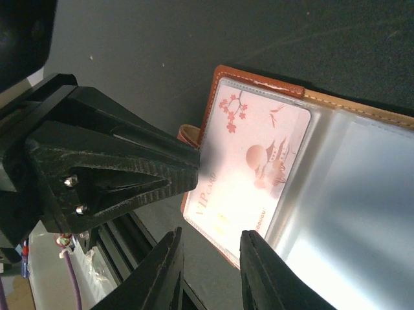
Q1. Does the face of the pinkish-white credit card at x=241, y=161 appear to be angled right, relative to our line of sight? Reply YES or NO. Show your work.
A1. Normal (right, down, forward): (-0.68, 0.07, -0.73)
Result: NO

